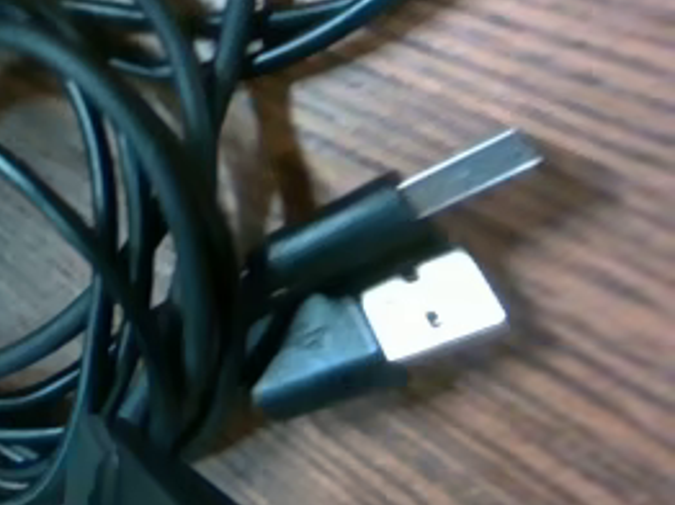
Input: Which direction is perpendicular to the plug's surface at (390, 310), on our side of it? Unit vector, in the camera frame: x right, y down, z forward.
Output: x=-0.23, y=-0.08, z=-0.97
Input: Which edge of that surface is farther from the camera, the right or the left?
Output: the left edge
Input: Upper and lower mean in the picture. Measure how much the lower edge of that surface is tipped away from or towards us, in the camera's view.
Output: 1 degree towards us
